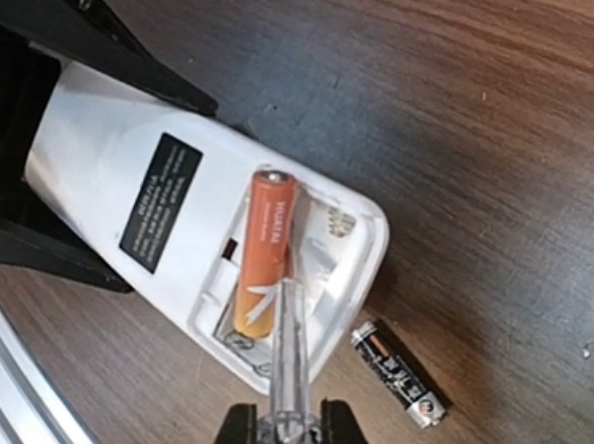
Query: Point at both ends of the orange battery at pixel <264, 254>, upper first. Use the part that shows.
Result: <279, 171> and <250, 338>
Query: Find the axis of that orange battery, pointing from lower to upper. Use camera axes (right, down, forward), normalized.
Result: x=0.17, y=-0.94, z=-0.28
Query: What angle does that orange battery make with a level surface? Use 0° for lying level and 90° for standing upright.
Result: 22°
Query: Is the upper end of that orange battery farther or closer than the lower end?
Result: closer
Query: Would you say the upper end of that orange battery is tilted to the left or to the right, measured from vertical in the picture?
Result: right
